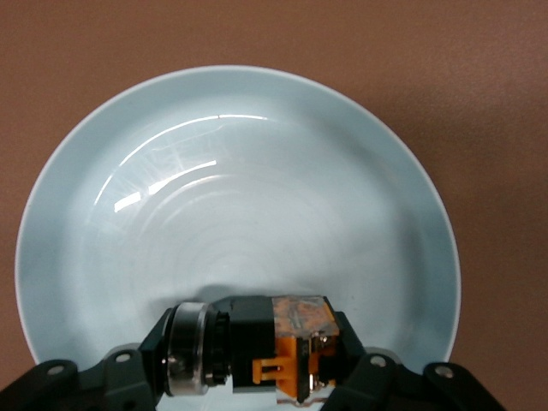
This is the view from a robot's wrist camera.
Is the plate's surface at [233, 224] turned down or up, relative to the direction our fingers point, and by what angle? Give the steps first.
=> Normal (right, down, forward): [-0.07, 0.13, -0.99]
Fingers: [0.01, -0.08, 1.00]
Result: 3° down.
